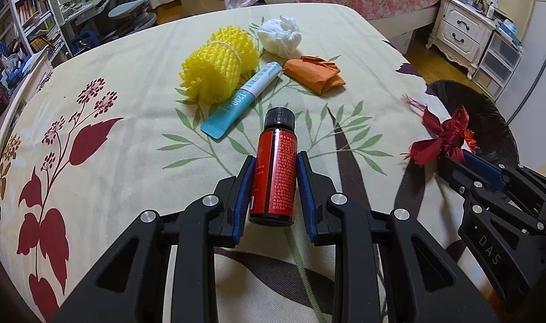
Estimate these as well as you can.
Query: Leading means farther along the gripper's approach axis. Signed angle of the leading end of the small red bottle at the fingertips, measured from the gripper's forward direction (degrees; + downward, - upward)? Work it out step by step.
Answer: Ends: upper (281, 107); lower (269, 226)
Axis, lower to upper (right, down, forward): x=0.10, y=-0.88, z=0.47
Fingers: x=-0.01, y=-0.50, z=0.87
Result: -32
